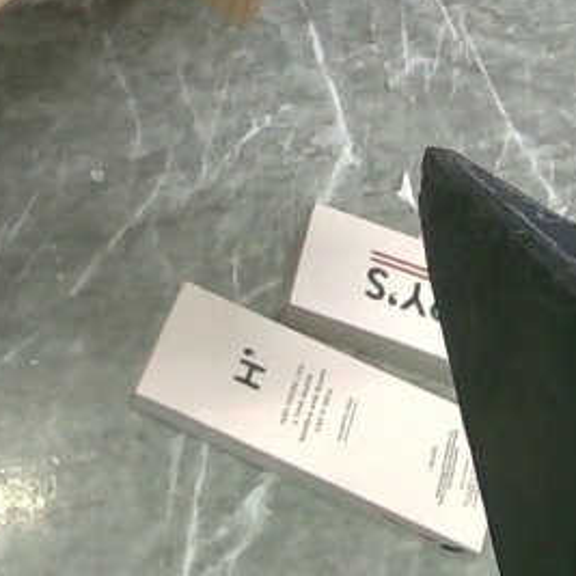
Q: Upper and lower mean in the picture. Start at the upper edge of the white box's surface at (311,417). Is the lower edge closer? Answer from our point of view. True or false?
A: true
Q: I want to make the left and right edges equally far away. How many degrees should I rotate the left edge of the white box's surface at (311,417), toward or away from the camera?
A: turn it away from the camera by 15 degrees
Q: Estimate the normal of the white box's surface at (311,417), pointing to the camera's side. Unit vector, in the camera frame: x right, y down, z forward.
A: x=0.24, y=-0.29, z=-0.93
